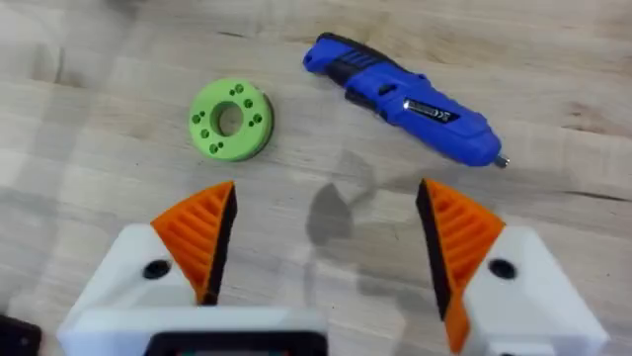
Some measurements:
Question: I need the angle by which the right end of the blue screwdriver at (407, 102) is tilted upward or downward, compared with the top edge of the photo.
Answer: 34 degrees downward

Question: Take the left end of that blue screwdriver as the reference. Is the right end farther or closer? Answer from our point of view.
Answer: closer

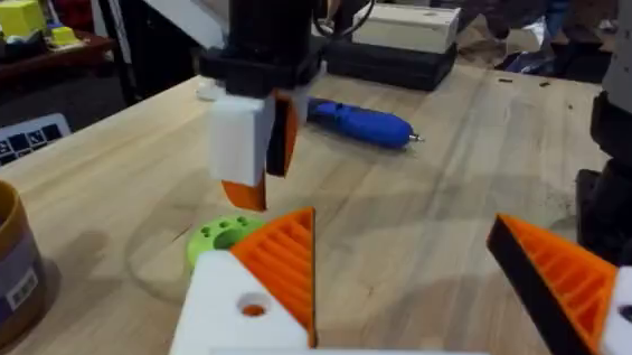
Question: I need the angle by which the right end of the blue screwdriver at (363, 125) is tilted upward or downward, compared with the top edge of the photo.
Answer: 15 degrees downward

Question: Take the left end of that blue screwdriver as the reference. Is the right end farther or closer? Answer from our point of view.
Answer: closer

